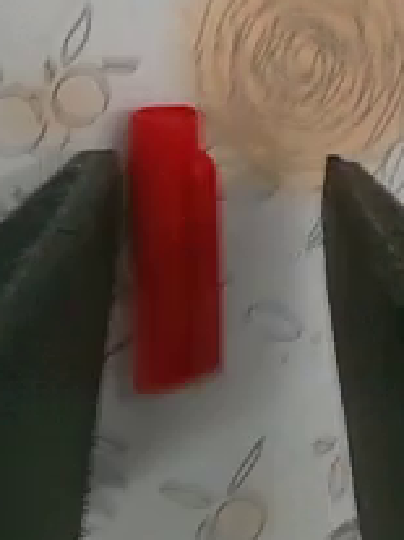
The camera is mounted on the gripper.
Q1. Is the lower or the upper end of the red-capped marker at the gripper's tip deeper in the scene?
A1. lower

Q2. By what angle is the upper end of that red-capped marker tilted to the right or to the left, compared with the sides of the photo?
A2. left by 3 degrees

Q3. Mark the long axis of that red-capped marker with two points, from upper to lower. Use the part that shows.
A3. (168, 107) and (182, 390)

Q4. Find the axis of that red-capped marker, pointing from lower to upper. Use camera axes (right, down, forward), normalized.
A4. [-0.05, -0.97, -0.25]

